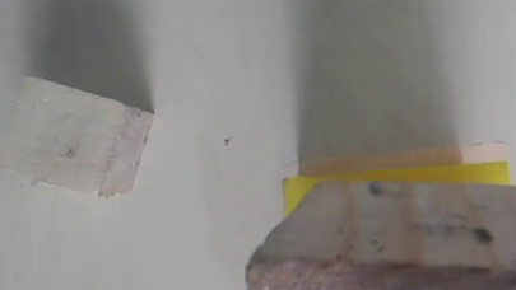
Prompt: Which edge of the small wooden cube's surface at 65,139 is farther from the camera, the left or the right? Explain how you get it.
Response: Normal (right, down, forward): [-0.12, -0.06, -0.99]
Result: left

